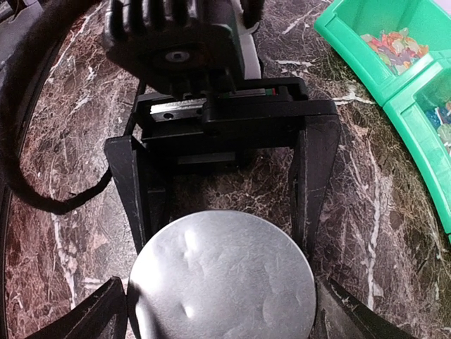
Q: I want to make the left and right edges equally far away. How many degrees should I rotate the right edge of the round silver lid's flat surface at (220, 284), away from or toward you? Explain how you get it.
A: Normal (right, down, forward): (-0.06, -0.41, -0.91)
Result: Turn it away from me by 4°.
